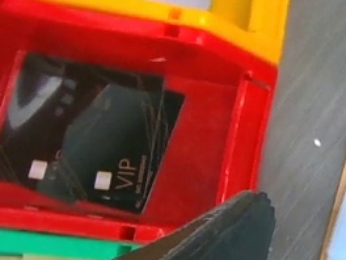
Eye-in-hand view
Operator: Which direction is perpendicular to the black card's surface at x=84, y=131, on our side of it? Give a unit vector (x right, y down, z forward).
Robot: [-0.22, -0.18, -0.96]
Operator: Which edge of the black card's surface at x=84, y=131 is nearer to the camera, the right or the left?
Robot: the right edge
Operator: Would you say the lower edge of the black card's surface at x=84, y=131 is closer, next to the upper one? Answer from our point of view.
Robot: yes
